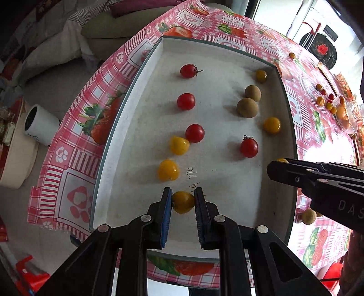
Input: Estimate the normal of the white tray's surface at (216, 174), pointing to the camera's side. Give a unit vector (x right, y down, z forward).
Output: (0.03, -0.31, -0.95)
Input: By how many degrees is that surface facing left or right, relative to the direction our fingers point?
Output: 2 degrees right
